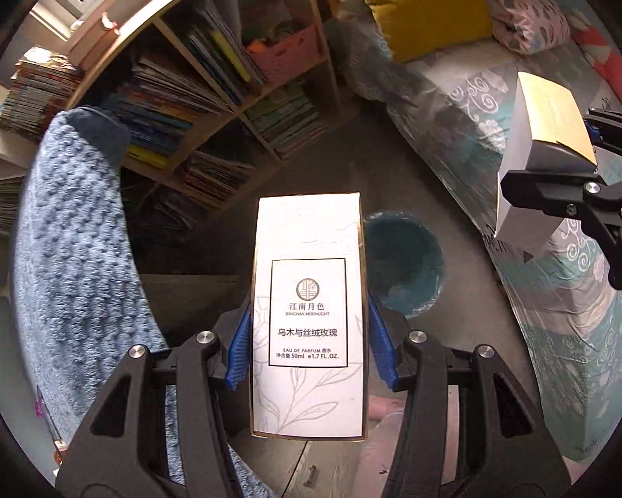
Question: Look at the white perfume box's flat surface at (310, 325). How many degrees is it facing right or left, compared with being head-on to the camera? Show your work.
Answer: Normal (right, down, forward): [-0.12, -0.33, -0.94]
Result: Left by 7°

